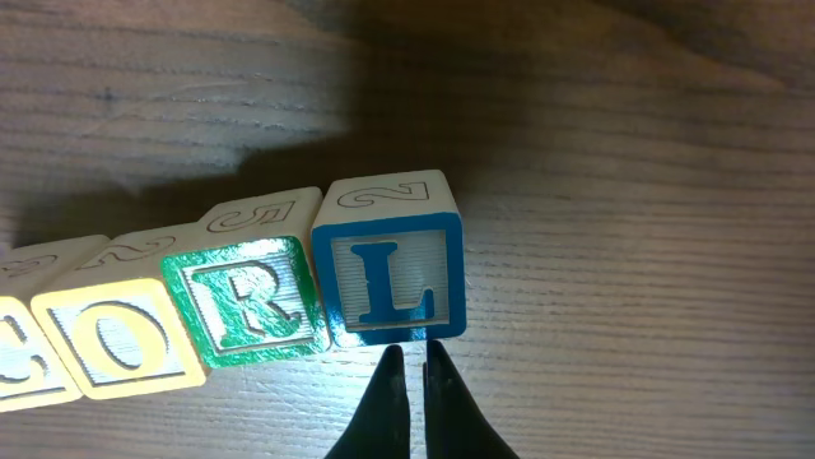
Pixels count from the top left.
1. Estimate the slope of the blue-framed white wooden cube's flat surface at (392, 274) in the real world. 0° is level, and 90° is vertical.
2°
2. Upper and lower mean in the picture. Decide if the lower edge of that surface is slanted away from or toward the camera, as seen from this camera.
Away
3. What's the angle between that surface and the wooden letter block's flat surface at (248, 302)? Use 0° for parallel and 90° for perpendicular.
1°
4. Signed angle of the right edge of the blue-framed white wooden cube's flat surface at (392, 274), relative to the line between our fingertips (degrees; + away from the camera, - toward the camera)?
3
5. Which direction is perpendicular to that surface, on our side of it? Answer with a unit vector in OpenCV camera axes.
x=0.05, y=0.37, z=-0.93
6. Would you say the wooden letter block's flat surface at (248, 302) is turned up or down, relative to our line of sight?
Down
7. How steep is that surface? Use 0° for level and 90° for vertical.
1°
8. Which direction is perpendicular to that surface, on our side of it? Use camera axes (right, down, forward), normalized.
x=0.03, y=0.38, z=-0.92
